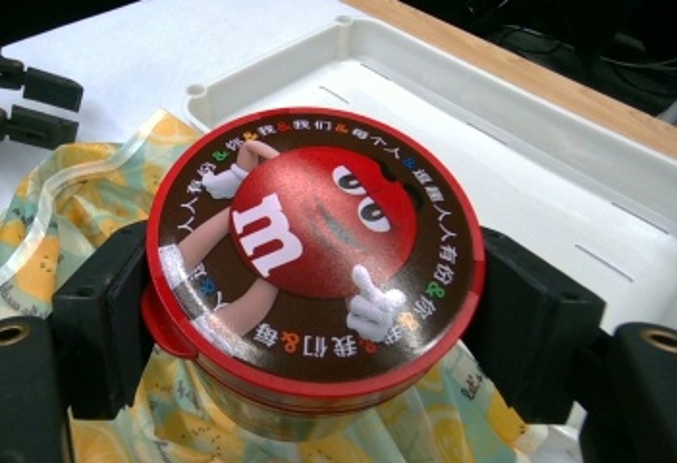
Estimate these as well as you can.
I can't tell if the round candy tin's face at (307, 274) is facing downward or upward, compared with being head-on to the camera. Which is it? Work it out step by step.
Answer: Normal (right, down, forward): [0.17, -0.51, -0.84]
Result: Upward.
